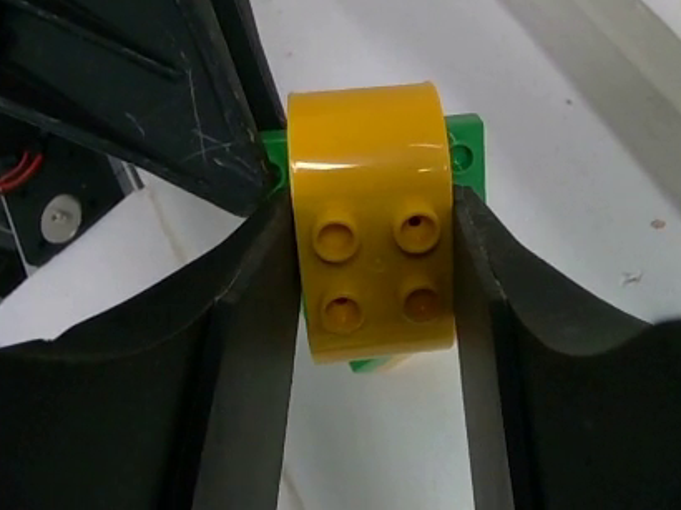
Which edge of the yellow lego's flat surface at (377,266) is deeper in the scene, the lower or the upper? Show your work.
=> Normal (right, down, forward): x=-0.03, y=0.38, z=-0.92
Result: the lower edge
